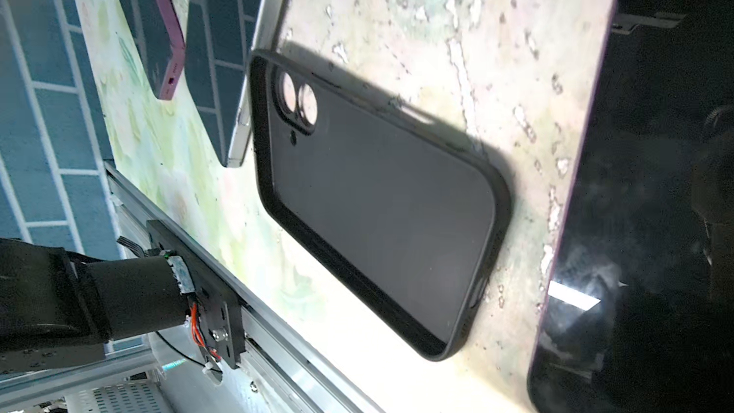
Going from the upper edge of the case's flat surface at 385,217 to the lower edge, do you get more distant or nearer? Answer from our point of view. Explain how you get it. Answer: Normal (right, down, forward): [-0.82, 0.12, -0.56]
Result: more distant
